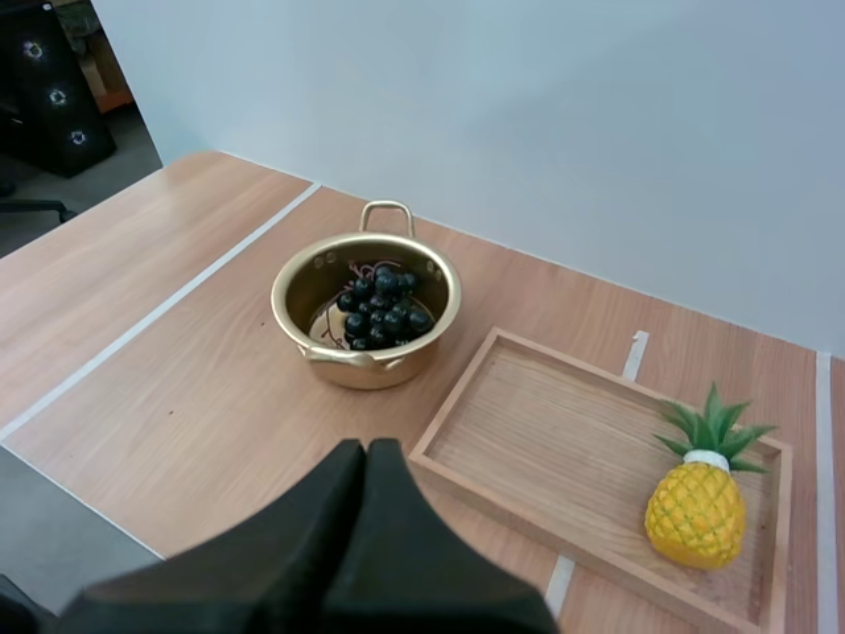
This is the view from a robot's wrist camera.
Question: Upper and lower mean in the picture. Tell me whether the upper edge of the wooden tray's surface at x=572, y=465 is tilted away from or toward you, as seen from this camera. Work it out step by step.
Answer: Normal (right, down, forward): (0.01, -0.70, -0.72)
Result: away

